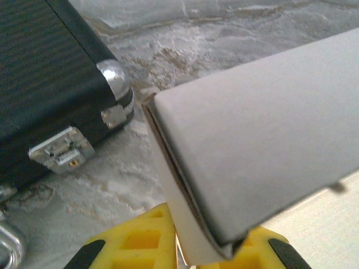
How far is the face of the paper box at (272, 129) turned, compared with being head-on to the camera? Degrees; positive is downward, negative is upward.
-33
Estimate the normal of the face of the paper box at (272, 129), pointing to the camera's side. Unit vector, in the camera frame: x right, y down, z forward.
x=-0.01, y=-0.50, z=-0.87
